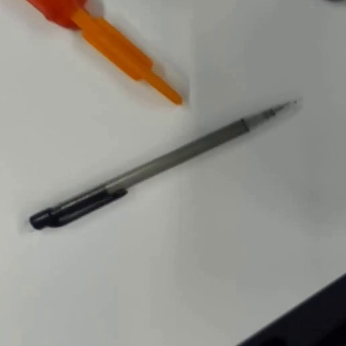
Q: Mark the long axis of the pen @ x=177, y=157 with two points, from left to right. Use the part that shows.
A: x=32, y=227 and x=296, y=100
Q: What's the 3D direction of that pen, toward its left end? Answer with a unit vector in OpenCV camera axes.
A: [-0.86, 0.46, 0.22]
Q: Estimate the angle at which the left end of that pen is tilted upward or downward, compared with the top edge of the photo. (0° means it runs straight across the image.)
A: Down by 26°
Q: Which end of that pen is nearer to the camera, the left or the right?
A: Right
